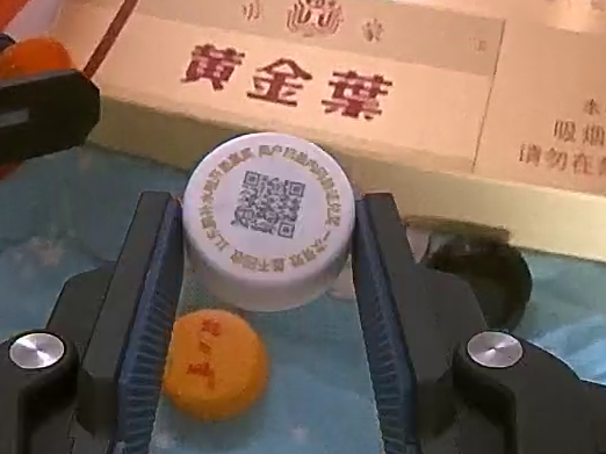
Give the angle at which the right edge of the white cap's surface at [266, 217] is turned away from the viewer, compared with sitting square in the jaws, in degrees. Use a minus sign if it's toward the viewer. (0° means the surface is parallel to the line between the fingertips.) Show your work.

Normal (right, down, forward): x=0.04, y=-0.30, z=-0.95
Line between the fingertips: x=1.00, y=0.00, z=0.04
Result: 0

